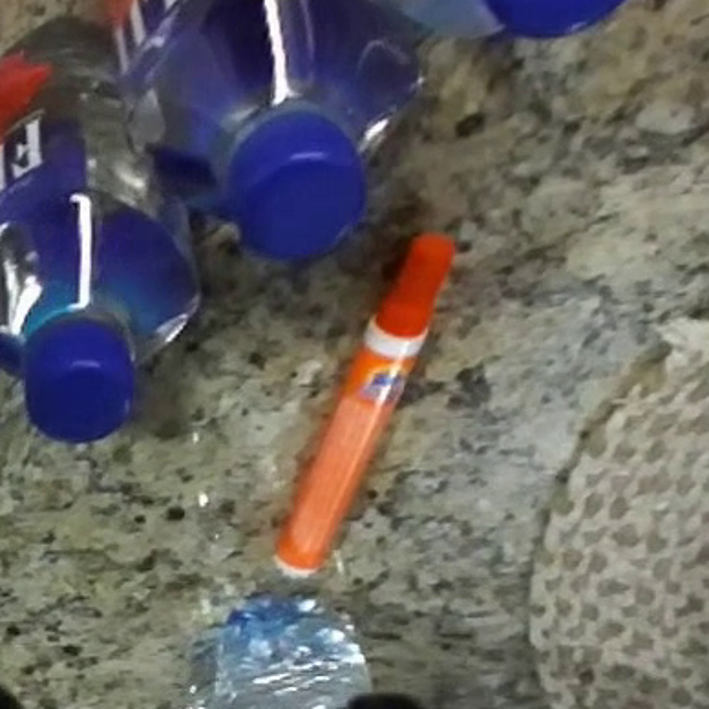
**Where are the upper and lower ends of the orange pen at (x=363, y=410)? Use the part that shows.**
(x=438, y=234) and (x=293, y=573)

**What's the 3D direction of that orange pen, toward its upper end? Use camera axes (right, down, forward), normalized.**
x=0.27, y=-0.80, z=-0.53

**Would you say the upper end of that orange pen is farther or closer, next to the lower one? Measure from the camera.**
Closer

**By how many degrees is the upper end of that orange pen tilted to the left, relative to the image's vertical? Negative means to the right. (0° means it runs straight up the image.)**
-23

